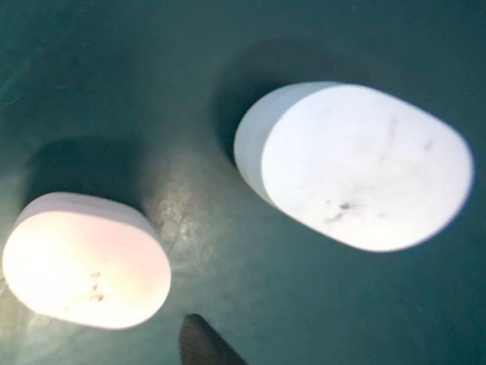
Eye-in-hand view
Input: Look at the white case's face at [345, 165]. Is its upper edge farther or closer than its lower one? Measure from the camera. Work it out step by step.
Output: Normal (right, down, forward): [0.42, 0.25, -0.87]
Result: closer
